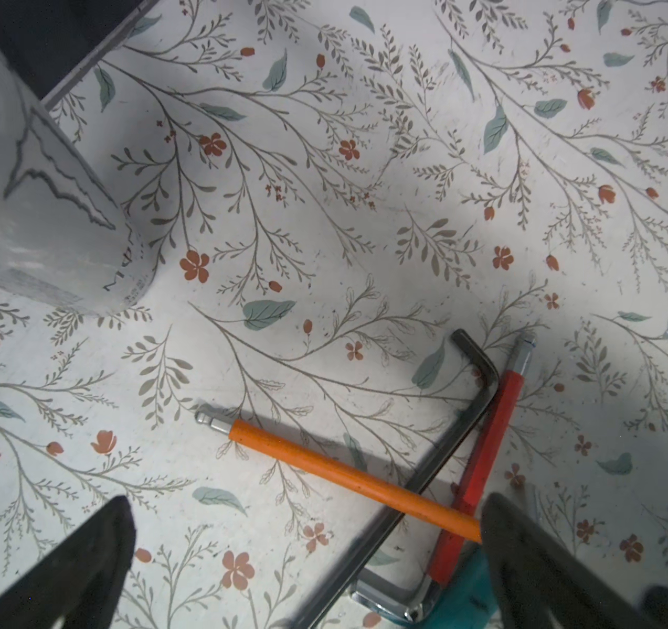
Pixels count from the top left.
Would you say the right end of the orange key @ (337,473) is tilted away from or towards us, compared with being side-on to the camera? away
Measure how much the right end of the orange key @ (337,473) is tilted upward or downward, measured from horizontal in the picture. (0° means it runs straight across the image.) down by 23°
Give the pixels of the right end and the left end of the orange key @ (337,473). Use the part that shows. (481,533) and (214,421)
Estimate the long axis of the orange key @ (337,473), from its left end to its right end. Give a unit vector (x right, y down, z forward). [0.93, 0.37, 0.08]
